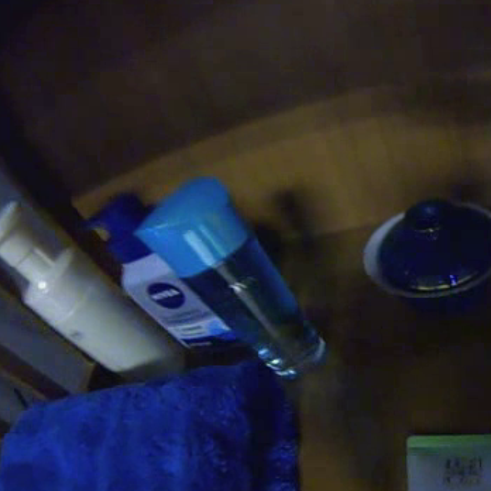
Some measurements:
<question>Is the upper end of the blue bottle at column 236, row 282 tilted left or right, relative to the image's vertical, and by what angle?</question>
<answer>39° left</answer>
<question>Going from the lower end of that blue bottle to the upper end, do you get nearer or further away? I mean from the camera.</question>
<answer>nearer</answer>
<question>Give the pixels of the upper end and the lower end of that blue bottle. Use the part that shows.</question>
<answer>column 168, row 194 and column 310, row 368</answer>
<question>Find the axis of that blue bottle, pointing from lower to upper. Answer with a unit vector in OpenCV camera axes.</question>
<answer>(-0.47, -0.71, -0.53)</answer>
